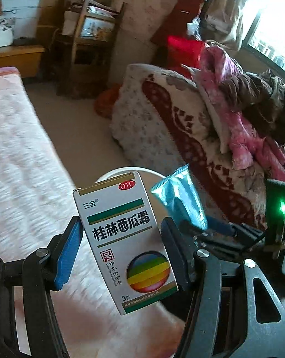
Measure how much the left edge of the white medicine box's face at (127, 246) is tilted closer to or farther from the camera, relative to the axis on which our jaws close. 7 degrees closer to the camera.
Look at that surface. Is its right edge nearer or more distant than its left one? More distant.
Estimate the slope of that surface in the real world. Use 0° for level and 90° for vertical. 27 degrees.
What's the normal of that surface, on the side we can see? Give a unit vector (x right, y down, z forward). x=0.25, y=-0.25, z=-0.94
